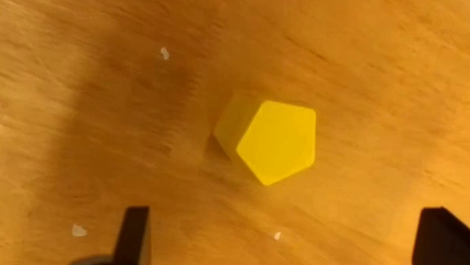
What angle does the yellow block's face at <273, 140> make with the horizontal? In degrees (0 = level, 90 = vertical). 1 deg
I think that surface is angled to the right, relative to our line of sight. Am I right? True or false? true
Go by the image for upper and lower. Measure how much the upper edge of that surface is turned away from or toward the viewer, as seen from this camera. 11 deg toward
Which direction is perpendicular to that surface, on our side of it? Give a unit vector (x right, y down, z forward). x=0.31, y=0.15, z=-0.94
